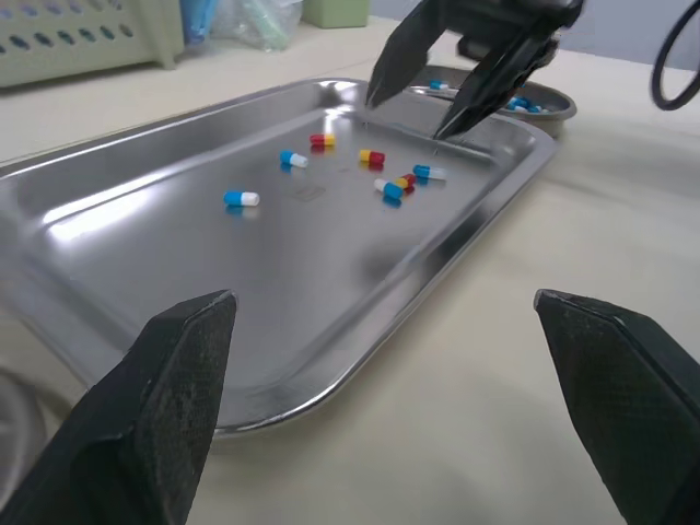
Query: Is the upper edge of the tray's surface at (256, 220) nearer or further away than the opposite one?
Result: further away
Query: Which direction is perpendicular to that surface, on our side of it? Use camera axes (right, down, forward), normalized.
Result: (0.05, -0.80, -0.60)
